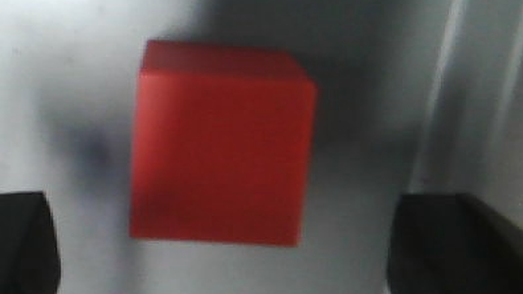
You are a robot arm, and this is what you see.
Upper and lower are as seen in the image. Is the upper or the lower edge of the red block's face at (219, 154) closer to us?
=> The upper edge.
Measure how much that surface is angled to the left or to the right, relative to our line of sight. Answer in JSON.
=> {"direction": "right", "degrees": 4}
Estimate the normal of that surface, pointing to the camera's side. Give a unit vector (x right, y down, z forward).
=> (0.13, 0.28, -0.95)
